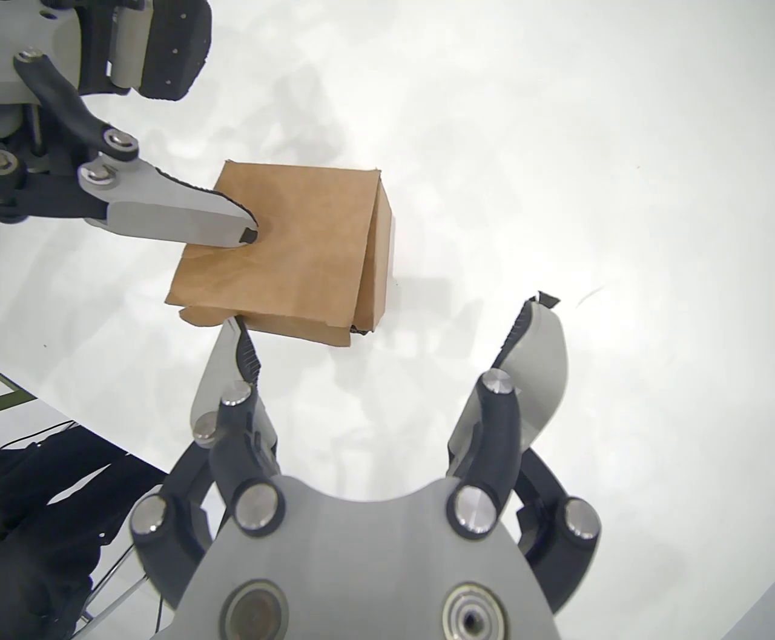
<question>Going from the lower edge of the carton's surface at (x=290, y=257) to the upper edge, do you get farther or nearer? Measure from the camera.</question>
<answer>farther</answer>
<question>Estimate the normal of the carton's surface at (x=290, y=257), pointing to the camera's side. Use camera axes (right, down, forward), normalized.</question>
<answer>x=-0.01, y=-0.29, z=-0.96</answer>
